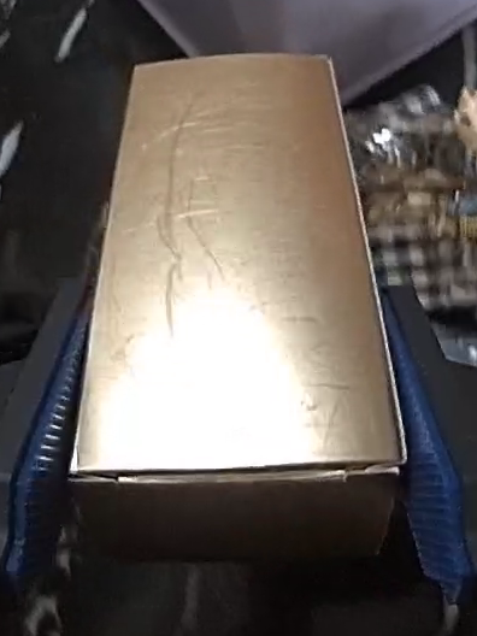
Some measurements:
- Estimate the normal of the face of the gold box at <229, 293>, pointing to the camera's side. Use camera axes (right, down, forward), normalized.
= [-0.05, -0.50, -0.86]
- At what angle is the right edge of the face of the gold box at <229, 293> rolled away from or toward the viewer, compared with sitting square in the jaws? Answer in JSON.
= {"direction": "toward", "degrees": 3}
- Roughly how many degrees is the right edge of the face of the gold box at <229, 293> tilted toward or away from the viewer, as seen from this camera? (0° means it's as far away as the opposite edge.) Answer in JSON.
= {"direction": "toward", "degrees": 4}
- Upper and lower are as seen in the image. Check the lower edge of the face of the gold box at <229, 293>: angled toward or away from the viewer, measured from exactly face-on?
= Toward
